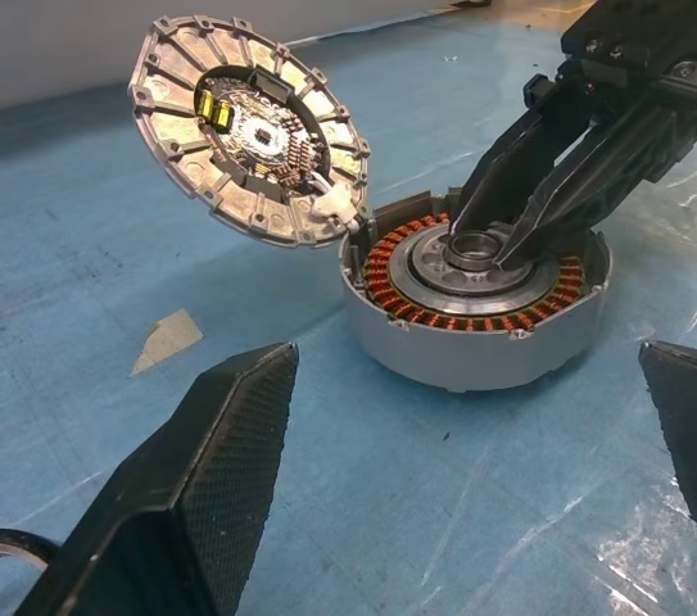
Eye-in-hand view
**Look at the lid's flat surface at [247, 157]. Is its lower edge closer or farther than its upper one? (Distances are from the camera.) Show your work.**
Normal (right, down, forward): [0.58, -0.36, -0.73]
Result: Closer

